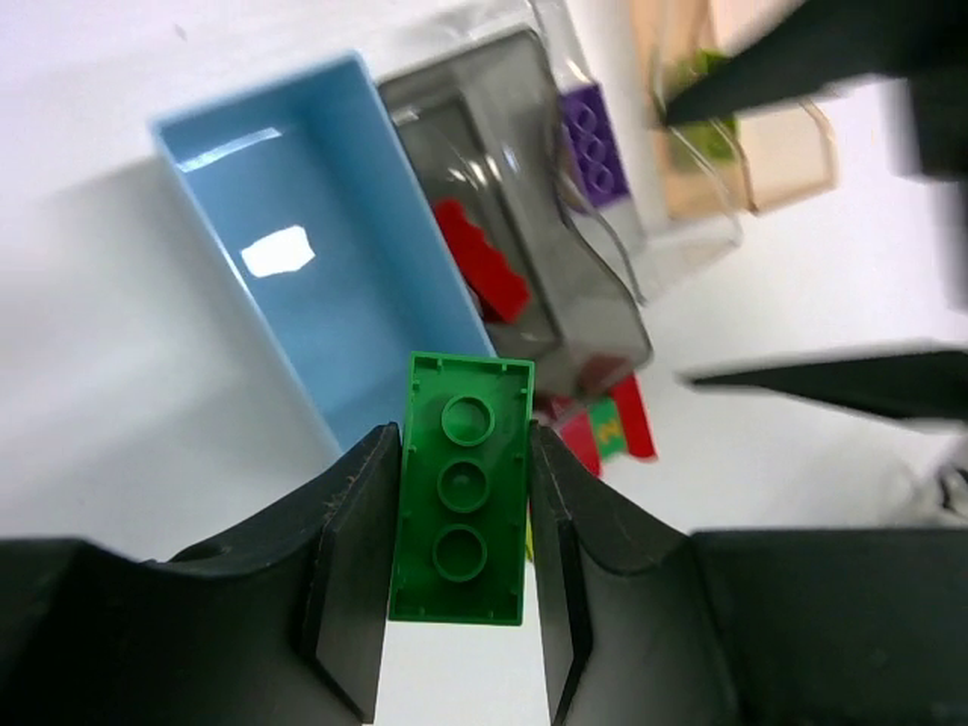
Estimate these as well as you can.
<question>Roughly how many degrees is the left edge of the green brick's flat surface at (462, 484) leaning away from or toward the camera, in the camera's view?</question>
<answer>Toward the camera by 4°.</answer>
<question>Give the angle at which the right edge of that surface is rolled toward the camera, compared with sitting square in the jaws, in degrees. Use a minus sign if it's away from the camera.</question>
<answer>-7</answer>
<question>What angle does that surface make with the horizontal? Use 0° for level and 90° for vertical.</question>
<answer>30°.</answer>
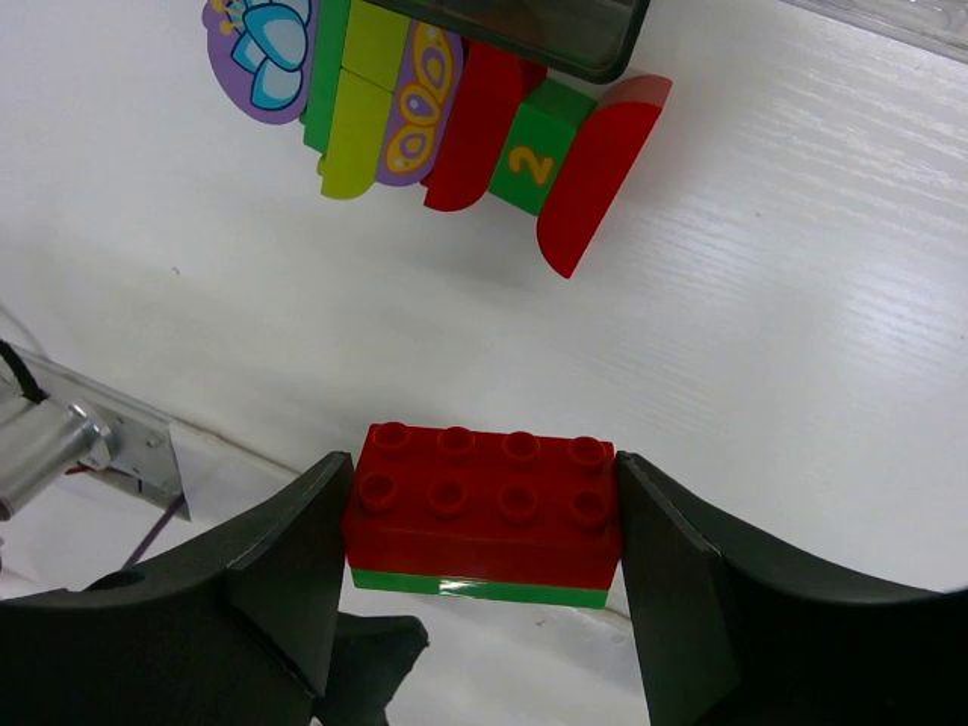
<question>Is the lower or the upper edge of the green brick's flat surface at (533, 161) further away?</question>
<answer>The lower edge.</answer>
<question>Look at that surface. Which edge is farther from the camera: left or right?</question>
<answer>The left edge.</answer>
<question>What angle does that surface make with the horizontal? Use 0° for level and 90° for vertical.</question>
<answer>1°.</answer>
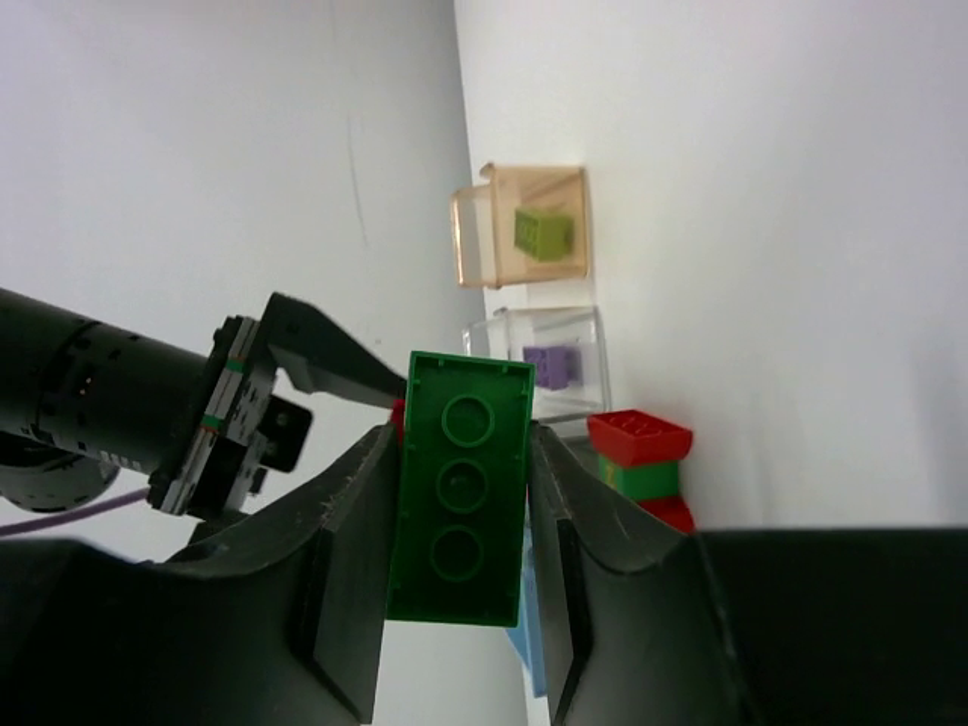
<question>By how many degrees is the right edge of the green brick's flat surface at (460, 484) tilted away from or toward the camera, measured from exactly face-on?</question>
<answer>Away from the camera by 4°.</answer>
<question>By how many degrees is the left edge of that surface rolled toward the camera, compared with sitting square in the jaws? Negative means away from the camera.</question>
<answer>6</answer>
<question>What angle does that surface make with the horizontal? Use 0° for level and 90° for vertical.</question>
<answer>86°.</answer>
